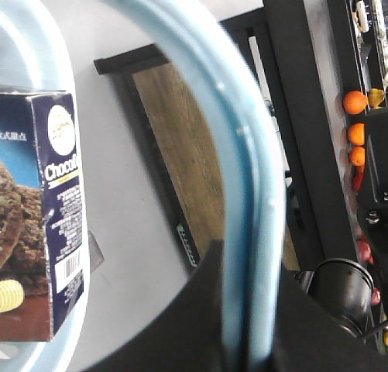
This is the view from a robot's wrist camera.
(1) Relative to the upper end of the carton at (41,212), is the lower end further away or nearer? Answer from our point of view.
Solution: Further away
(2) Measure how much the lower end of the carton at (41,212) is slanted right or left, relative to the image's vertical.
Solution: Right by 1 deg
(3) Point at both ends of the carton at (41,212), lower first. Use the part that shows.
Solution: (44,341) and (39,89)
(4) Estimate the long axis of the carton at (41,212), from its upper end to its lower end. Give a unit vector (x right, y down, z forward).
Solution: [-0.05, 0.97, 0.23]
